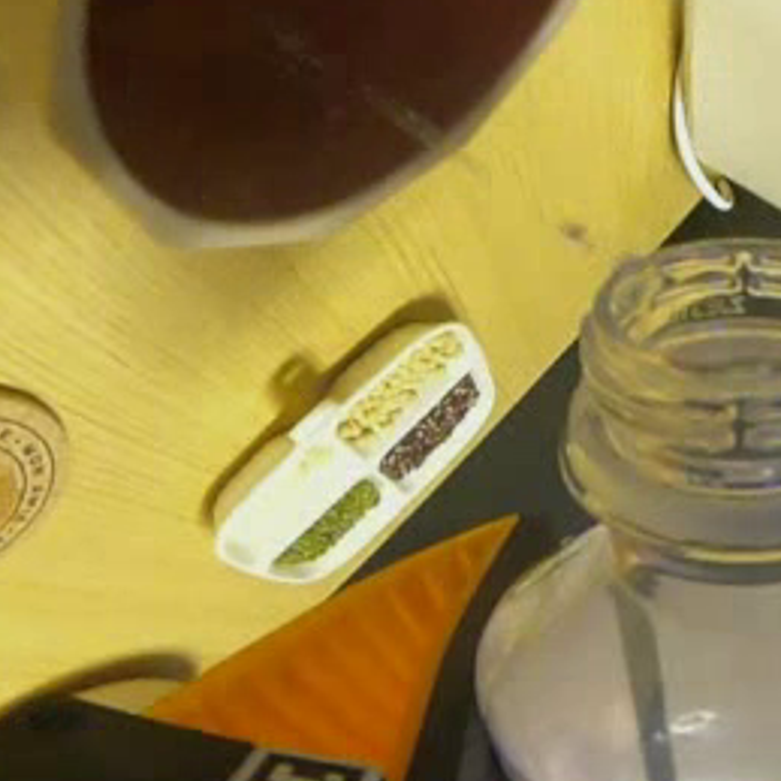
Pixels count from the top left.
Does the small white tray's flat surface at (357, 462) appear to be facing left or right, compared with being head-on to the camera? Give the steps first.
Normal (right, down, forward): x=0.69, y=0.54, z=-0.48
Result: right
